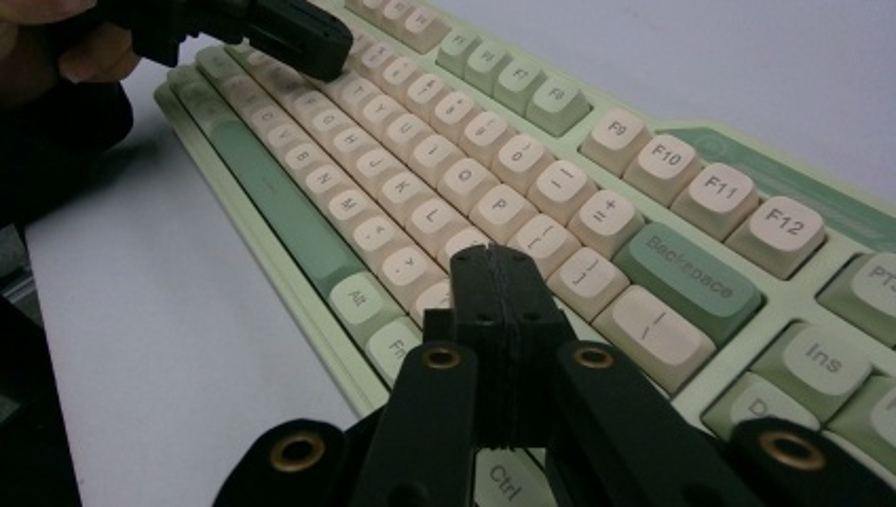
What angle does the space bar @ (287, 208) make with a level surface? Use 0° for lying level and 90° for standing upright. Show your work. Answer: Ends: upper (220, 125); lower (347, 282)
Axis, lower to upper (right, down, forward): [-0.62, -0.59, 0.52]
Up: [-0.19, -0.54, -0.82]
Result: 0°.
